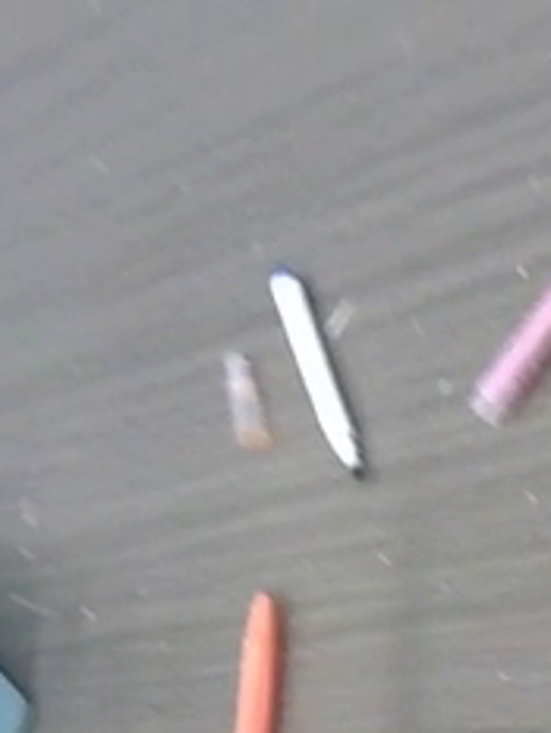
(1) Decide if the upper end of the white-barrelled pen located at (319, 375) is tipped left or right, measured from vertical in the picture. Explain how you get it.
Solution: Ends: upper (280, 267); lower (356, 476)
Result: left
